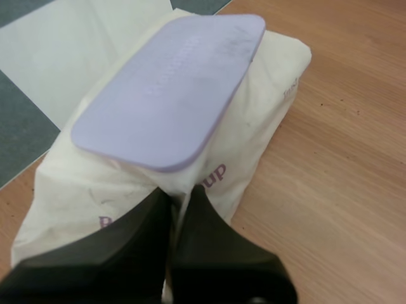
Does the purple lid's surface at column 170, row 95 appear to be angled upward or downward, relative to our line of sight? Upward.
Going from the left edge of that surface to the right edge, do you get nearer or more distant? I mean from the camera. Nearer.
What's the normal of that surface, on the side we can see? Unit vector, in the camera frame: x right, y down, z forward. [-0.14, -0.53, -0.84]
